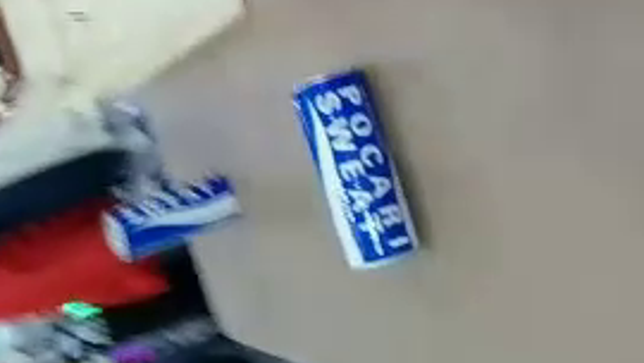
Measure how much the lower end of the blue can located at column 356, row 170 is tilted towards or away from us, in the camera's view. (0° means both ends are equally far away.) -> towards us by 1 degree
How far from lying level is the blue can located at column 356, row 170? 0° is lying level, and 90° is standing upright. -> 2 degrees
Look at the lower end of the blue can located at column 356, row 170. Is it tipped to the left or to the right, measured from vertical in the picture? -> to the right
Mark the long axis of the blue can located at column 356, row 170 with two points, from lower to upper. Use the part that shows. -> column 385, row 264 and column 325, row 77
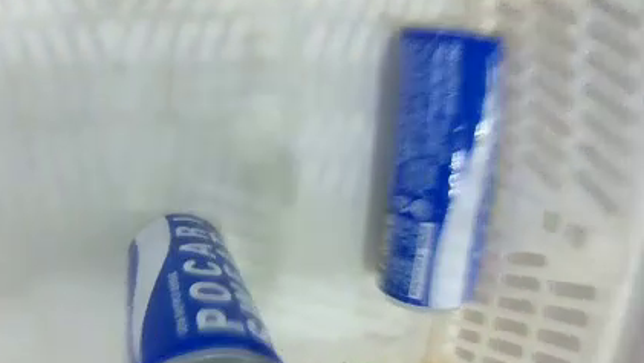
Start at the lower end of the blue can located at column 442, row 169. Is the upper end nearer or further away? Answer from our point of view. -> nearer
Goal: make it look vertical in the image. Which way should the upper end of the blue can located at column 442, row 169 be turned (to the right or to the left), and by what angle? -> turn it to the left by 7 degrees
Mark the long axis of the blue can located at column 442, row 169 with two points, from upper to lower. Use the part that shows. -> column 453, row 30 and column 420, row 307
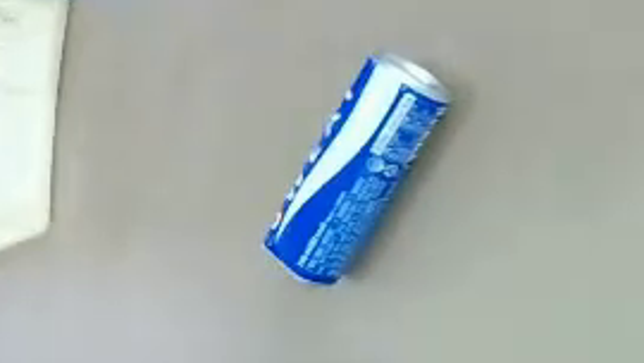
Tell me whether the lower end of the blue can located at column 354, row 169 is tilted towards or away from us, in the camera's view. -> away from us
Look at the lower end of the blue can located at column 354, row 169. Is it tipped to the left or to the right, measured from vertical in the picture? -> to the left
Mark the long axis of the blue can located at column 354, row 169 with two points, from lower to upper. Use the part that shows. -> column 296, row 275 and column 415, row 65
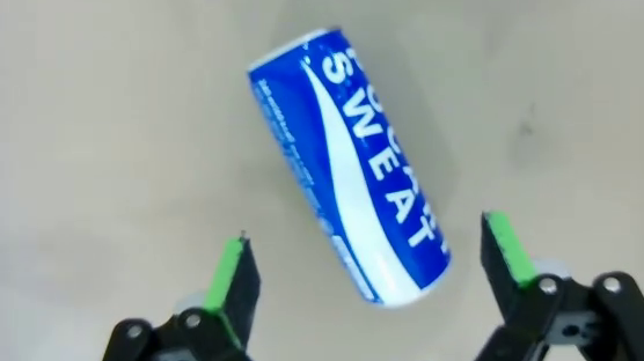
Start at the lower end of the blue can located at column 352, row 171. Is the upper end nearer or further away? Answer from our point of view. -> nearer
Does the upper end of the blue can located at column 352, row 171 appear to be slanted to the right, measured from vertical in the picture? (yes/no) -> no
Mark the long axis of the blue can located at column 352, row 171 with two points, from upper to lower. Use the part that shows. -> column 290, row 42 and column 417, row 298
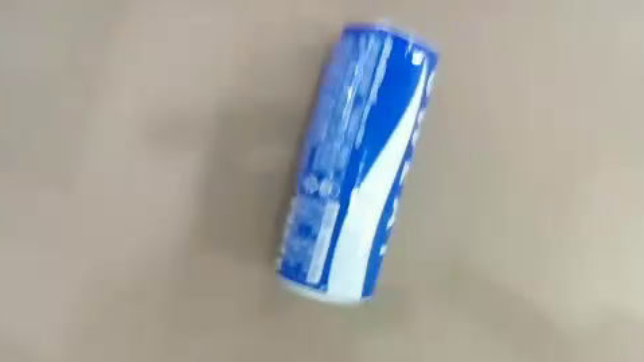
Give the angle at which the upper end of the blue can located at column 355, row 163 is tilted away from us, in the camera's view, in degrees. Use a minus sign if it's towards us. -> 4
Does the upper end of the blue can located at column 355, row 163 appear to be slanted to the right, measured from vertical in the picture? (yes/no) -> yes
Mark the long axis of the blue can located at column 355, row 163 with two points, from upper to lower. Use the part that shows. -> column 387, row 27 and column 324, row 300
